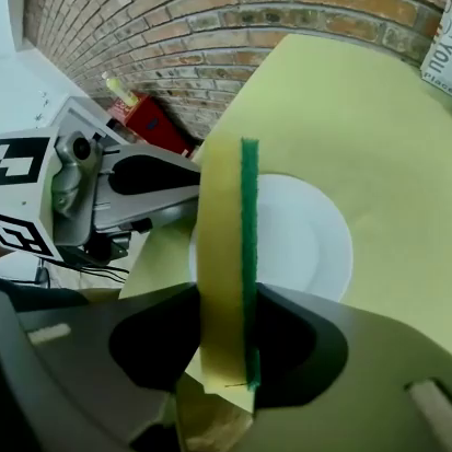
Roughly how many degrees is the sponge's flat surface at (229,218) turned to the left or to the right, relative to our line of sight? 0 degrees
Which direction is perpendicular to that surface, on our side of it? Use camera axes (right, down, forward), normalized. (-0.01, -0.18, -0.98)
